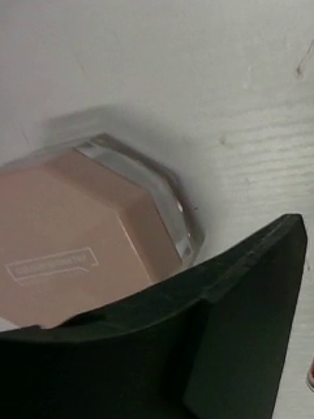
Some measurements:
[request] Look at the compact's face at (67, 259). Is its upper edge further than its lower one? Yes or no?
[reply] No.
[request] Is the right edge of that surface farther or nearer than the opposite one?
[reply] Nearer.
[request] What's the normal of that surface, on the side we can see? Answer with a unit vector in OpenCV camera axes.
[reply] x=-0.51, y=0.44, z=-0.74
